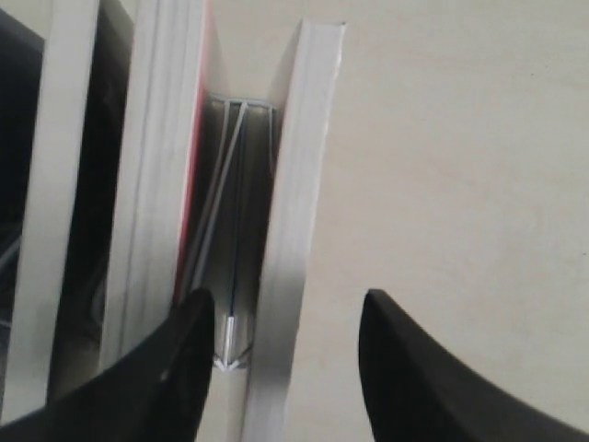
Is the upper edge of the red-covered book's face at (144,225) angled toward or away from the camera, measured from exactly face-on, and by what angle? 3 deg toward.
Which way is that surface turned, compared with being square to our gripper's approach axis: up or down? Up.
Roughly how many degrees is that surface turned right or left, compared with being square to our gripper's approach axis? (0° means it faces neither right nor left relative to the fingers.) 1 deg right.
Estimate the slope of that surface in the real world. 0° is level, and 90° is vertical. 2 deg.
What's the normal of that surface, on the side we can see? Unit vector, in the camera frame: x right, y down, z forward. [0.05, 0.05, -1.00]
